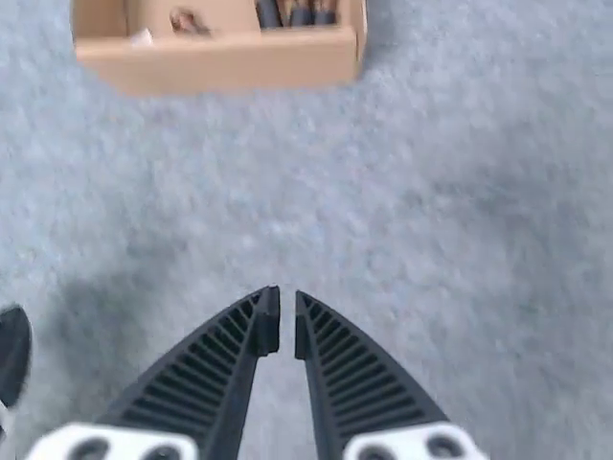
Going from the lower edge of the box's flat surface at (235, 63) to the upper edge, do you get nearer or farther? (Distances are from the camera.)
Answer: nearer
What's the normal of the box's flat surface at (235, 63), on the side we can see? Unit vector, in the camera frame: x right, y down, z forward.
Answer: [0.01, 0.99, -0.10]
